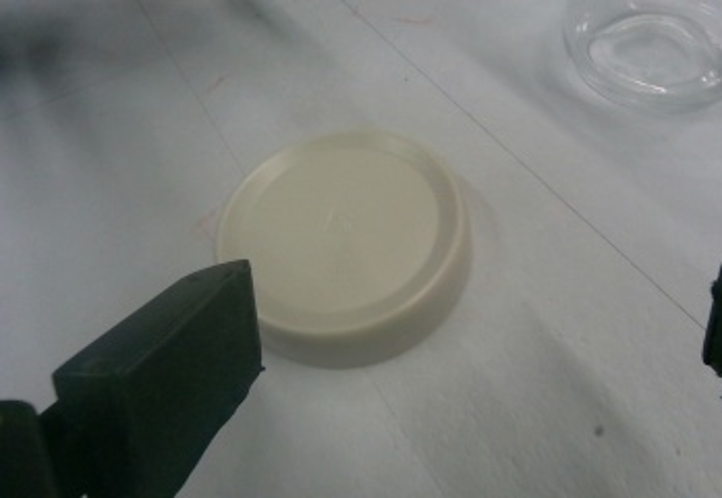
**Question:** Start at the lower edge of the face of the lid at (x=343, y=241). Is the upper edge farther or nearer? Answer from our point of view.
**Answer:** farther

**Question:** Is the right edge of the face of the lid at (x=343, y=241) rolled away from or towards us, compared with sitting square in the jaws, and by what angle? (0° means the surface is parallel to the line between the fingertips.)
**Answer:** towards by 4°

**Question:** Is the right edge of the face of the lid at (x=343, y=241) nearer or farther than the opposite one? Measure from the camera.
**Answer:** nearer

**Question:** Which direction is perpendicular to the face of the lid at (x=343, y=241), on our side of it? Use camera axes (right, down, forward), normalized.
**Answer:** [-0.21, -0.49, -0.84]

